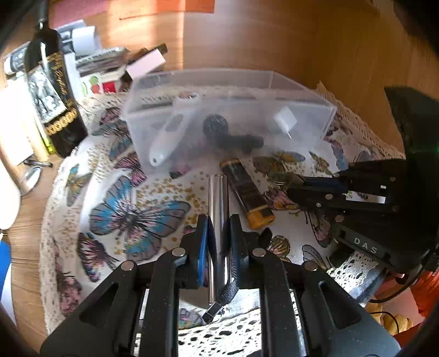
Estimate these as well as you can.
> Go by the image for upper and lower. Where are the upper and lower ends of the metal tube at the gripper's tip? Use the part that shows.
219,174 and 218,303
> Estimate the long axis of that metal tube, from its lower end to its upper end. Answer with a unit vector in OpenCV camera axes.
[0.00, -0.89, 0.45]
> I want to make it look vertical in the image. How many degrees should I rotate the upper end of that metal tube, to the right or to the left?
0 deg
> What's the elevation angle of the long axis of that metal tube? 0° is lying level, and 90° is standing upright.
14 deg
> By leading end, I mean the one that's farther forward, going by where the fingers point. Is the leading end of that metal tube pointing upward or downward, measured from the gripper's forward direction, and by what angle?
Upward by 47 deg
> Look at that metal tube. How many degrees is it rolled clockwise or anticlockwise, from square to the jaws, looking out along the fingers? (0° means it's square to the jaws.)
0 deg
